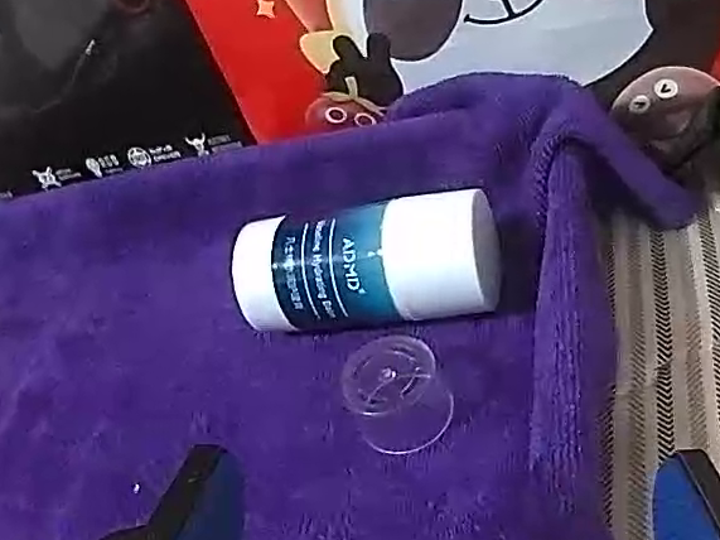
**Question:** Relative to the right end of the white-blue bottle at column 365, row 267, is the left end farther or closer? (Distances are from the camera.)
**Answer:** farther

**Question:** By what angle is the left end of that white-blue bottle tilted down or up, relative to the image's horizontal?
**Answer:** down by 7 deg

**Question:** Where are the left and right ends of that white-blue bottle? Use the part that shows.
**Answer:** column 231, row 285 and column 500, row 250

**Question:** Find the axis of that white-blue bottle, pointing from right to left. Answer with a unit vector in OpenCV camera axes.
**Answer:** [-0.93, 0.12, 0.35]

